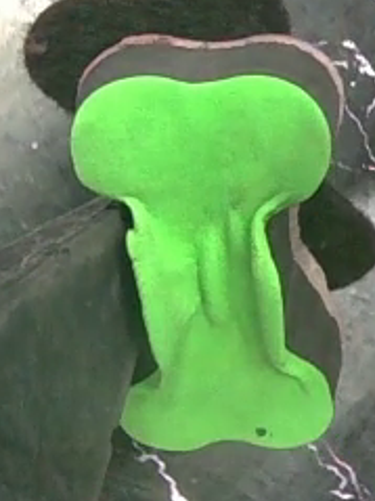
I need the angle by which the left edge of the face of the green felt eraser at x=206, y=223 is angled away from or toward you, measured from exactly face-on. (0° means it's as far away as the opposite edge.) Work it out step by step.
Normal (right, down, forward): (-0.11, 0.61, -0.79)
Result: away from me by 7°
